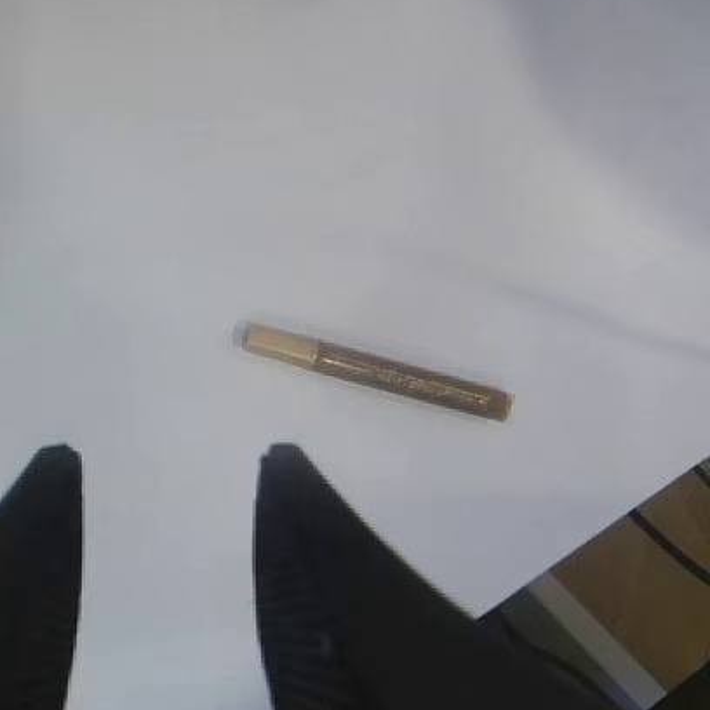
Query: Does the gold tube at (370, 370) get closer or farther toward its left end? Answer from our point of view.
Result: Closer
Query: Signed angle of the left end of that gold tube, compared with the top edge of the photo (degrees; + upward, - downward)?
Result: 15
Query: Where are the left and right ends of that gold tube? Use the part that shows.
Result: (242, 335) and (510, 409)
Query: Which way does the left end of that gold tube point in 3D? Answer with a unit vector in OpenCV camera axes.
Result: (-0.91, -0.25, -0.35)
